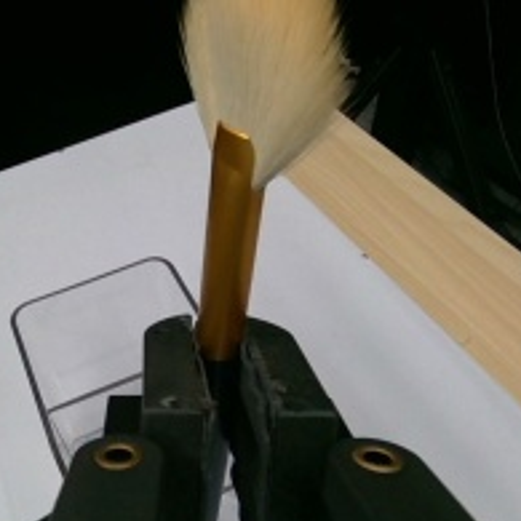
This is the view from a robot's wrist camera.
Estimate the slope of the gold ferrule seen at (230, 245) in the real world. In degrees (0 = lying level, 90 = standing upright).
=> 65°
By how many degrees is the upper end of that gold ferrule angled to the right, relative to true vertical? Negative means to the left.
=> 5
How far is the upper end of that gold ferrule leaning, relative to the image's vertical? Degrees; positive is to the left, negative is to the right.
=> -5
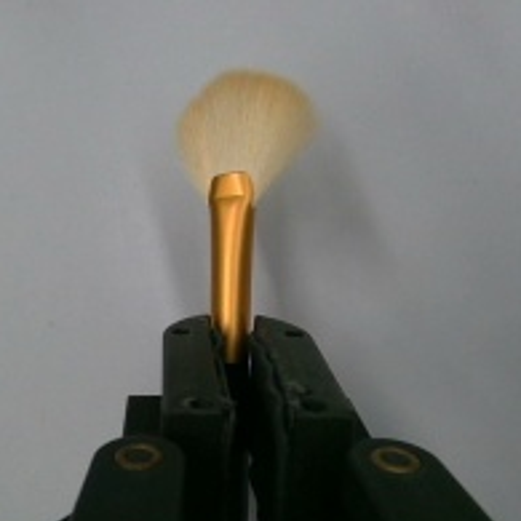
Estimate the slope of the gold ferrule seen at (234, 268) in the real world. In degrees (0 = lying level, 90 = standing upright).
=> 30°
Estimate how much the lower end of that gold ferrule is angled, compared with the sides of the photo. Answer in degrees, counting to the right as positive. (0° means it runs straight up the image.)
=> 0
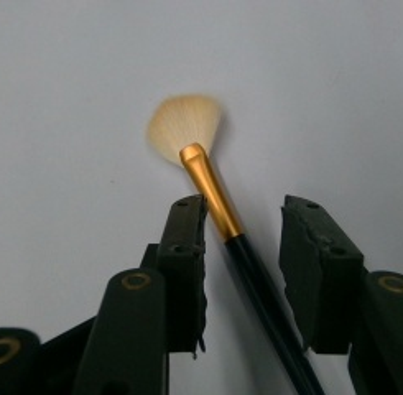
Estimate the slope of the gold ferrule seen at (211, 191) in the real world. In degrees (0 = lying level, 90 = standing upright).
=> 6°
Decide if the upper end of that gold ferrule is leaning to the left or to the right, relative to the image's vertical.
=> left
